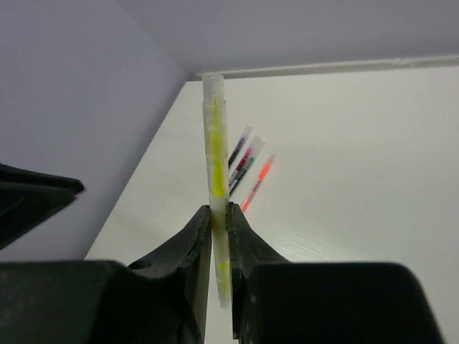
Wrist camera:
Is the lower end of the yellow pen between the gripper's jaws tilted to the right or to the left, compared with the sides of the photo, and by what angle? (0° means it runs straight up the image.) To the right by 3°
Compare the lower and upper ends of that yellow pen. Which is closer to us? The upper end
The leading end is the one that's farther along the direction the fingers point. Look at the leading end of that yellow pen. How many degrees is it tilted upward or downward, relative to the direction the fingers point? Upward by 72°
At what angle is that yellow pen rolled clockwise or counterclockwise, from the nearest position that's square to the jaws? 0°
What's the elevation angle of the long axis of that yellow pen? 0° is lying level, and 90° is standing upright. 49°
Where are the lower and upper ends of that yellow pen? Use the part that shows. (225, 308) and (213, 74)
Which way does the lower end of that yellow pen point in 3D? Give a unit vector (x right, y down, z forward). [0.02, 0.85, 0.52]
